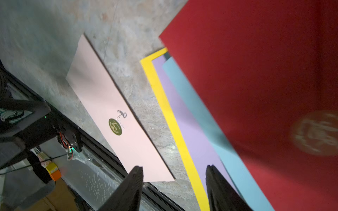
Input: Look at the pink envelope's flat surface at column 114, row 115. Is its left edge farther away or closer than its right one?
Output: Farther away.
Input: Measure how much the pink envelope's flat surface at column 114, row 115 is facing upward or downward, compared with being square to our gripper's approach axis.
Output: Down by 1°.
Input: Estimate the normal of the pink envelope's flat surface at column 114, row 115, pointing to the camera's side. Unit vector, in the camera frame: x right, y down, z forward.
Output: x=-0.44, y=0.42, z=-0.79
